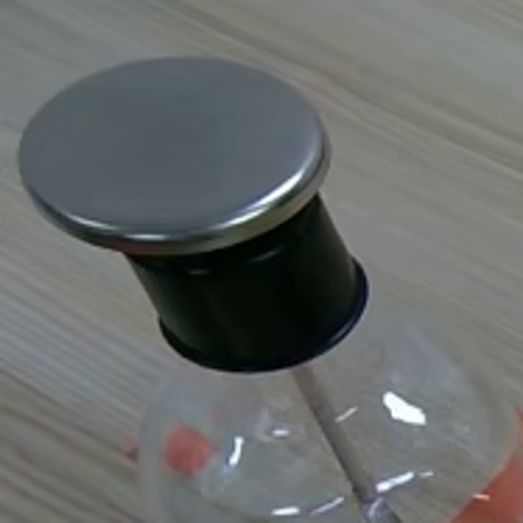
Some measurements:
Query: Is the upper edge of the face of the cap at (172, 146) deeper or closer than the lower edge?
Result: deeper
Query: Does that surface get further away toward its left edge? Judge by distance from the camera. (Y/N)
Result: Y
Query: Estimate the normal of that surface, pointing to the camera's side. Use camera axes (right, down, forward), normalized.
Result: [-0.30, -0.73, -0.62]
